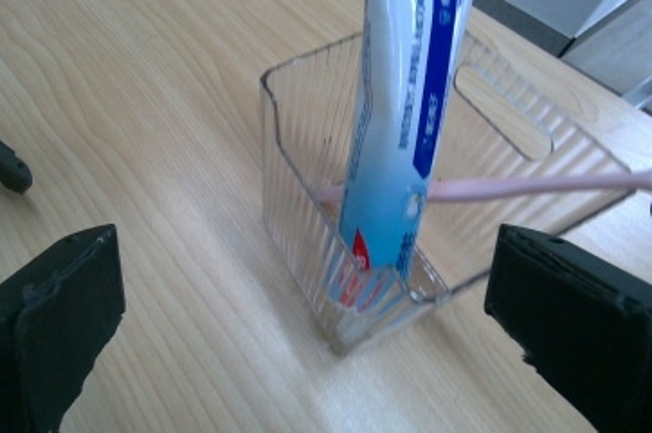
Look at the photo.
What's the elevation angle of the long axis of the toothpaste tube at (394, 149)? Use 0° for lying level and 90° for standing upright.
48 deg

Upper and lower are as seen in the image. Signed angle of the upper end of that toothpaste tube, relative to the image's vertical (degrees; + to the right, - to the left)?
10

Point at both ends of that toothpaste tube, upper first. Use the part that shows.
(420, 0) and (371, 280)

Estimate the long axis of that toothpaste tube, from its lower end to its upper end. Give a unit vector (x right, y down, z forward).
x=0.13, y=-0.95, z=-0.27

